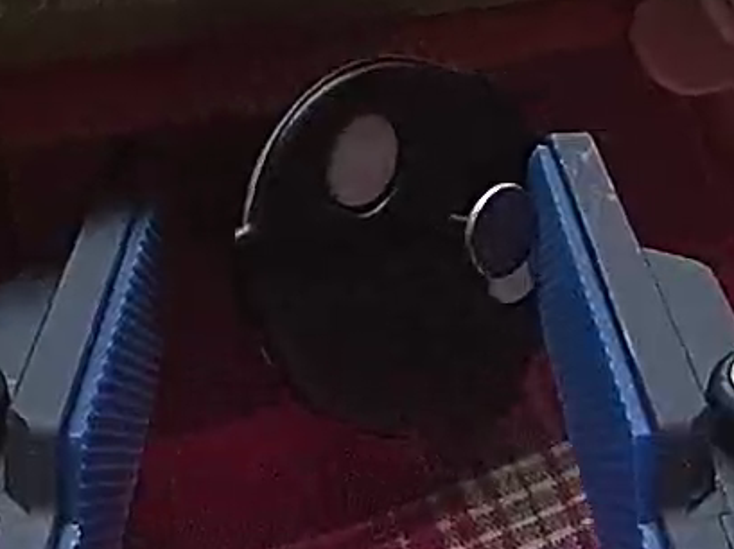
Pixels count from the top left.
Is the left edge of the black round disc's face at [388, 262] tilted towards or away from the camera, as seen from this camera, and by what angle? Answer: 23 deg towards
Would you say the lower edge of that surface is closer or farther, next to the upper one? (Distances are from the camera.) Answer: Farther
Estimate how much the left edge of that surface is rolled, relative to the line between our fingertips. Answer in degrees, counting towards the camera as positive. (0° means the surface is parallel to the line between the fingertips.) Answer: 20
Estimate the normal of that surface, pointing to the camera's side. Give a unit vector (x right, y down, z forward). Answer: [0.37, 0.15, -0.92]
